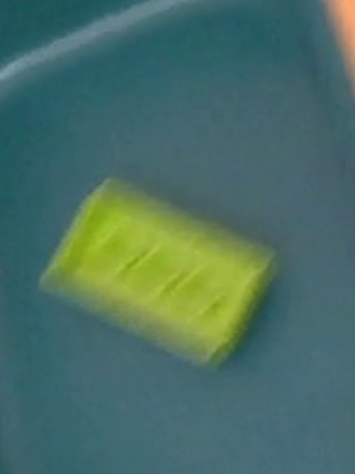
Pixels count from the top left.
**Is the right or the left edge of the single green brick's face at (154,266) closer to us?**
right

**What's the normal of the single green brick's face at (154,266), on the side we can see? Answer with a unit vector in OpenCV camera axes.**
x=-0.43, y=-0.28, z=-0.86

